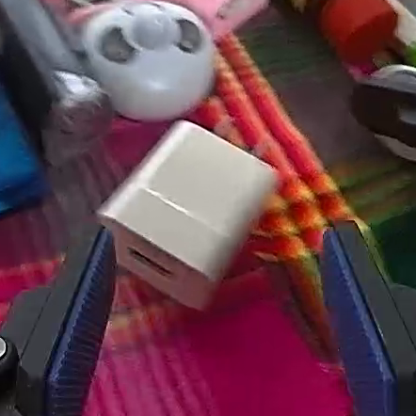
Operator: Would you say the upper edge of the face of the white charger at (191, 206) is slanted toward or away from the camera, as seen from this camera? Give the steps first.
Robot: Normal (right, down, forward): [0.22, -0.51, -0.83]
Result: away from the camera
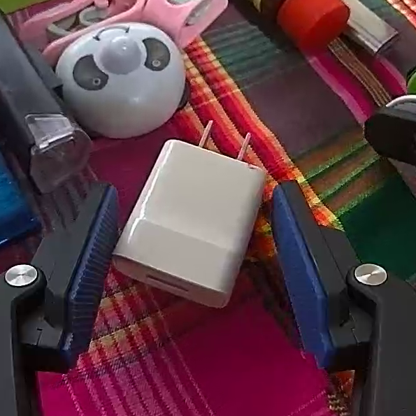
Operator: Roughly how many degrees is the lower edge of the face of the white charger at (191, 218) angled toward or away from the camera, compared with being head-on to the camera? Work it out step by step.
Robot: Normal (right, down, forward): [0.12, -0.37, -0.92]
Result: 20 deg toward the camera
